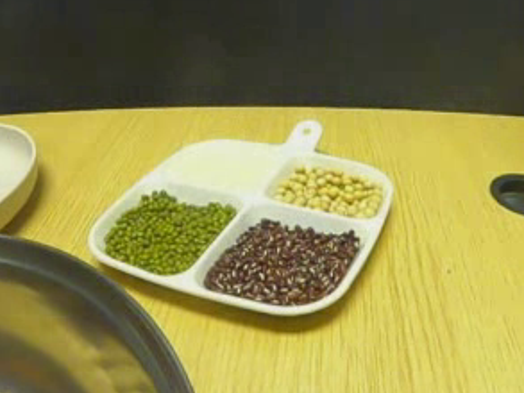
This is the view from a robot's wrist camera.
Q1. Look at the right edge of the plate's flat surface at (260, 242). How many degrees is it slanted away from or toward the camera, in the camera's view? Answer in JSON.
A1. {"direction": "toward", "degrees": 4}

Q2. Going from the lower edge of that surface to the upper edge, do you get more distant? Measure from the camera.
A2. yep

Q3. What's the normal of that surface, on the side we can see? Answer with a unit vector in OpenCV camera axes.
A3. [-0.04, -0.83, -0.56]

